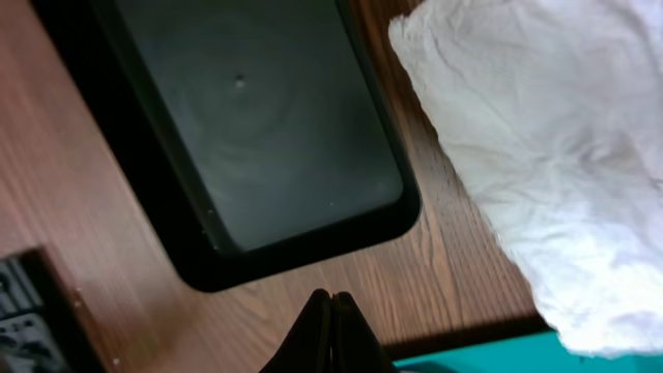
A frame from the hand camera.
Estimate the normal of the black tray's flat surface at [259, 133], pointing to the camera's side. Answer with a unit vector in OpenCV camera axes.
x=-0.17, y=0.26, z=-0.95
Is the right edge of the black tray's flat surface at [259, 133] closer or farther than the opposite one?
Closer
